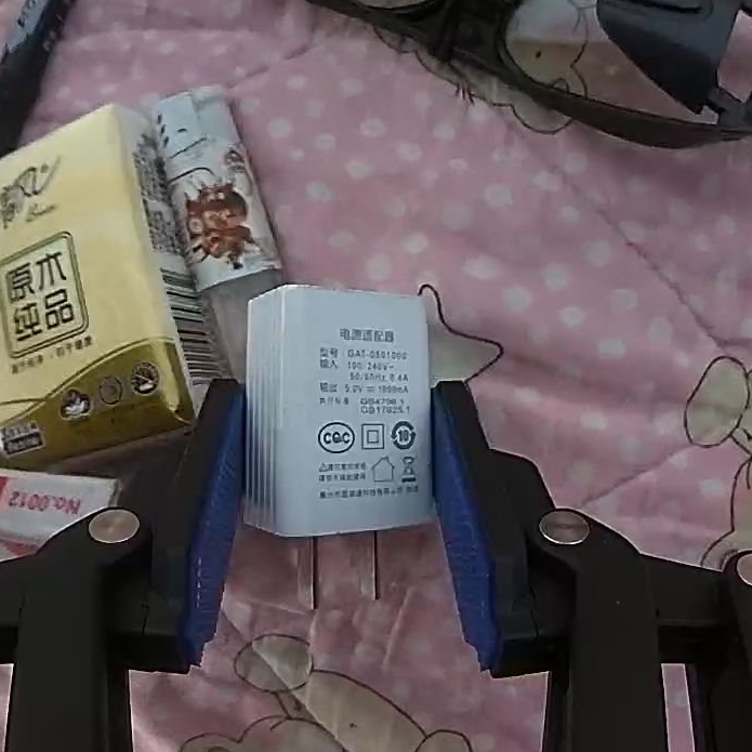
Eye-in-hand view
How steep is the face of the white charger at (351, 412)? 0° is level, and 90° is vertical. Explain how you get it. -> Normal (right, down, forward): (0.45, -0.09, -0.89)
Up: (-0.20, 0.01, -0.98)
Result: 39°.
